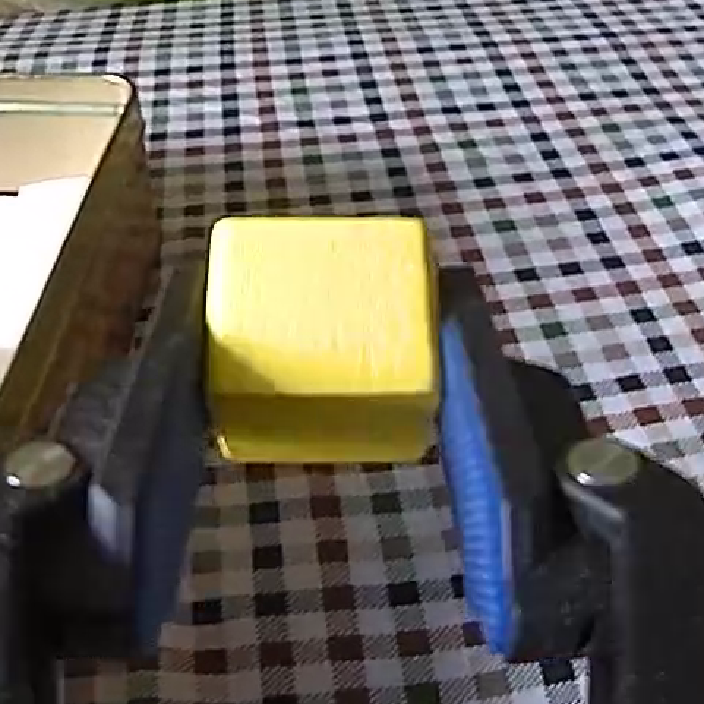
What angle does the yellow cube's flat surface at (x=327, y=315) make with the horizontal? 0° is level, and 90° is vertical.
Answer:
25°
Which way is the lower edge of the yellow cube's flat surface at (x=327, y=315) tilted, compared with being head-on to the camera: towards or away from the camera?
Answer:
Towards the camera
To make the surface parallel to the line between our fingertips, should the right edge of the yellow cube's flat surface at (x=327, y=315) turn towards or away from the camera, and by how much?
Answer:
Turn it 2° away from the camera
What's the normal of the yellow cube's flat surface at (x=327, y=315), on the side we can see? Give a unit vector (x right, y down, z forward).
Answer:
x=0.01, y=-0.34, z=-0.94
